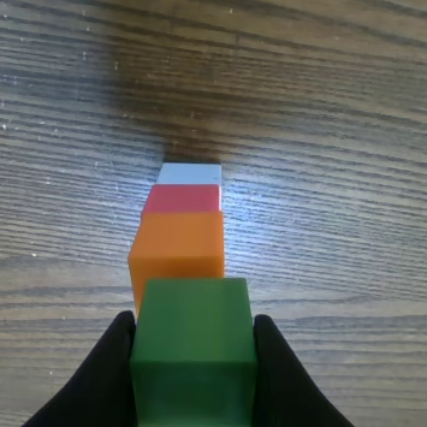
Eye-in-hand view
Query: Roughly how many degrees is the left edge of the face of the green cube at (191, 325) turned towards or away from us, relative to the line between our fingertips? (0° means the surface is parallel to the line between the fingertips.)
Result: 2° away
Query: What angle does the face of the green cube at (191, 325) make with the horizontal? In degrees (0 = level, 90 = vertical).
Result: 78°
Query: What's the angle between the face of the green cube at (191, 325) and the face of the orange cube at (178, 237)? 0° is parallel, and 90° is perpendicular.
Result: 5°
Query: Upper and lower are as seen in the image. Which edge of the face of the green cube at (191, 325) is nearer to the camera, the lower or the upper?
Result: lower
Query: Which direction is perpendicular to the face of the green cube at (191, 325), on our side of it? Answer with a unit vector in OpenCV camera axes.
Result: x=0.01, y=-0.79, z=-0.61
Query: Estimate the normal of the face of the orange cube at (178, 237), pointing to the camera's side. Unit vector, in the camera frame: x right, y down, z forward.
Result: x=0.04, y=-0.84, z=-0.54
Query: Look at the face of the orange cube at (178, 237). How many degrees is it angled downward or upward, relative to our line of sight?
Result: 54° up
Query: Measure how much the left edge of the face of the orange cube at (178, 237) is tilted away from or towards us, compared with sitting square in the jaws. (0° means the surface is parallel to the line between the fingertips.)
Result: 0°
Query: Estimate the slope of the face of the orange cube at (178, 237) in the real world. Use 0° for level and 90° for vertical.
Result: 83°
